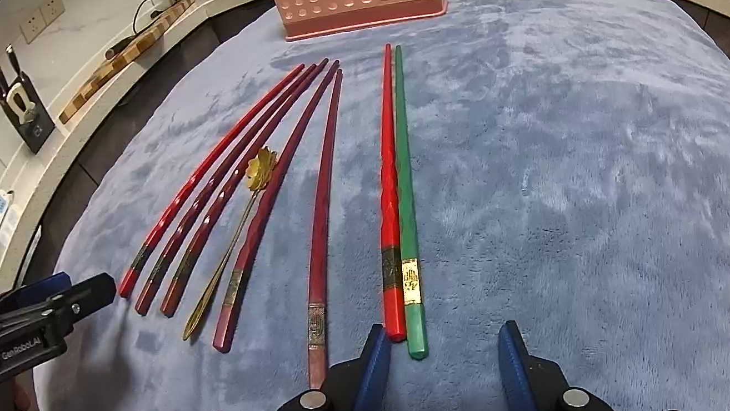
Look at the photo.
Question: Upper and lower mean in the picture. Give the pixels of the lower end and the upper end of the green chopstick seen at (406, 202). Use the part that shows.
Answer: (419, 359) and (398, 45)

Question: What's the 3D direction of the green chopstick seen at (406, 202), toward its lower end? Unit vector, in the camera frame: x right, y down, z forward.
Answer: [-0.02, 0.76, -0.65]

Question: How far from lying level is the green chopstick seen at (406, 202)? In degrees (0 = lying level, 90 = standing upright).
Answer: 1 degree

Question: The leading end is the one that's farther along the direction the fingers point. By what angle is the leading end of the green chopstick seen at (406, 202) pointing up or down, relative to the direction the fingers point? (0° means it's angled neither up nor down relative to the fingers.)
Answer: 42 degrees up

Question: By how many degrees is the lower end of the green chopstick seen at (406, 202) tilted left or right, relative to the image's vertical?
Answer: 4 degrees right

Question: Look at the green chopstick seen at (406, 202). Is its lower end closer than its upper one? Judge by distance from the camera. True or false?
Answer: true

